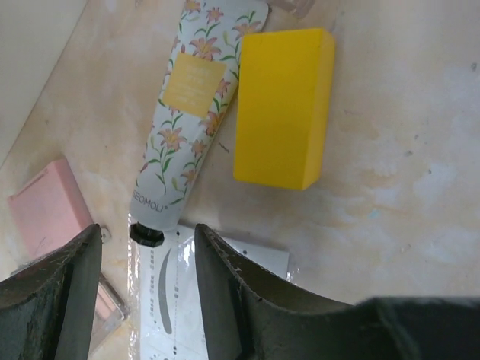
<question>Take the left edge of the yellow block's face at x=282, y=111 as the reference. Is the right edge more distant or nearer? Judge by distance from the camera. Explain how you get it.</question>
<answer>Normal (right, down, forward): x=-0.38, y=0.19, z=-0.91
Result: nearer</answer>
